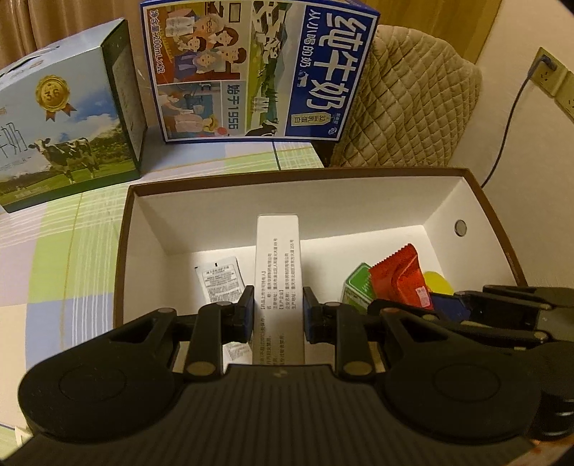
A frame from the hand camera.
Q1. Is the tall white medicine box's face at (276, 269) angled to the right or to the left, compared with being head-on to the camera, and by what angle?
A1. To the right by 1 degree

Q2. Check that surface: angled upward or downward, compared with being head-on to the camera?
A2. Upward

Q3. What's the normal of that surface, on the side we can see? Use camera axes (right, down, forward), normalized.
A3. [0.05, -0.49, -0.87]

